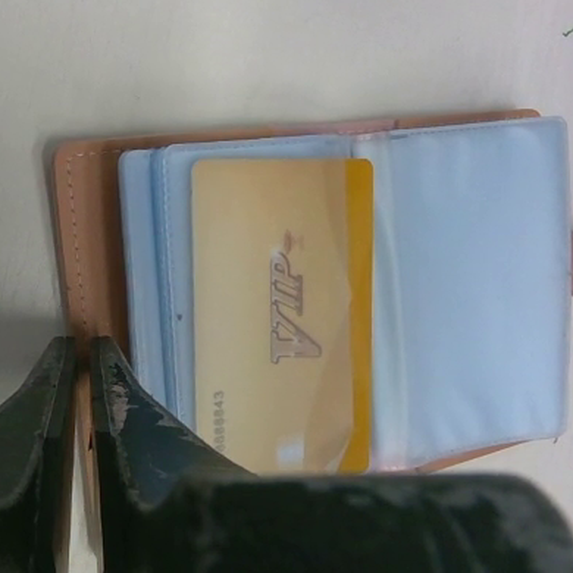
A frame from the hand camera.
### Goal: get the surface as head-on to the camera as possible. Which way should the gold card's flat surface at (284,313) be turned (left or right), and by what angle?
turn it 36° left

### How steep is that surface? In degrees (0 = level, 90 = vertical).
1°

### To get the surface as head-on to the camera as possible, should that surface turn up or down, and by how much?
turn it 8° up

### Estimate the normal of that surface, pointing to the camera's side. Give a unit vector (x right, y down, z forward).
[0.59, 0.08, -0.81]

